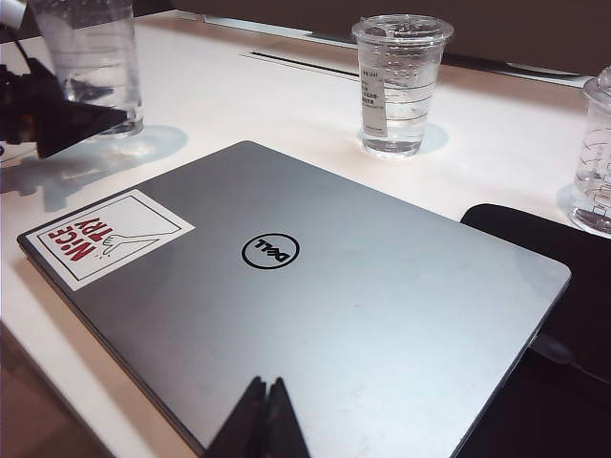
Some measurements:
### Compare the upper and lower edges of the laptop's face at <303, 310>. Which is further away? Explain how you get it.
Normal (right, down, forward): (-0.04, -0.81, -0.59)
Result: Upper

